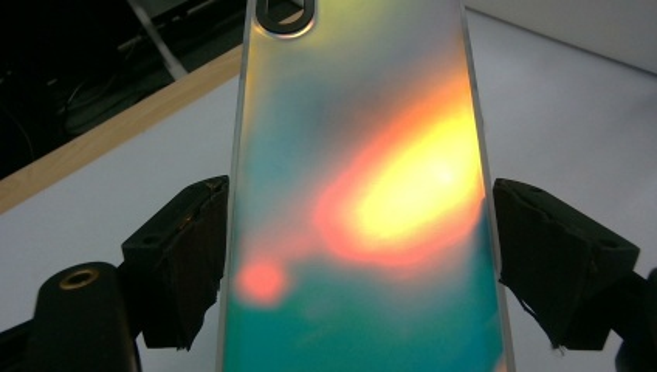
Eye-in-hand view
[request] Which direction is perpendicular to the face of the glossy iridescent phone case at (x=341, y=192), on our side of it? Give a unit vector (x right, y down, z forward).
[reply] (0.03, -0.27, -0.96)
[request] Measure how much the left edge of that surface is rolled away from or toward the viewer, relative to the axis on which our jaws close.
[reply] Toward the viewer by 1 degree
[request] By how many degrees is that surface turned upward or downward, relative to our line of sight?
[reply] Upward by 14 degrees
